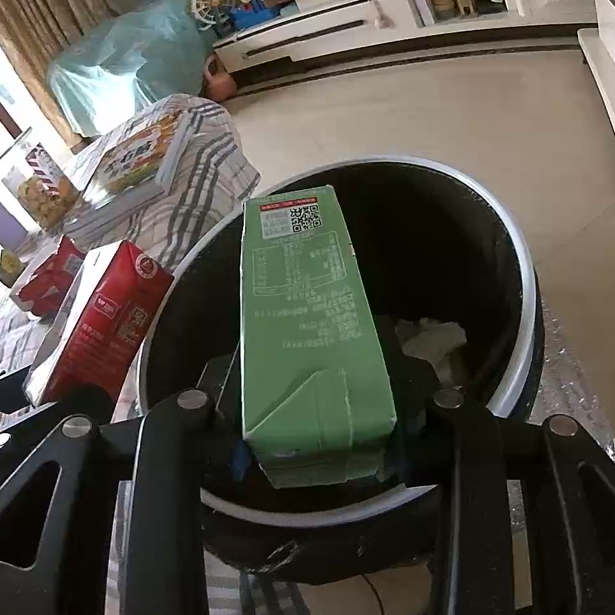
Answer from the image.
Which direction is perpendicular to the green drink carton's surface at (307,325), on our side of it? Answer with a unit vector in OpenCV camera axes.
(-0.10, -0.63, -0.77)

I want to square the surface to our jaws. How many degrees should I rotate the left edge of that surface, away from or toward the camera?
Turn it 5° toward the camera.

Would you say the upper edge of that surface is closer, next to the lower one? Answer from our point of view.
No.

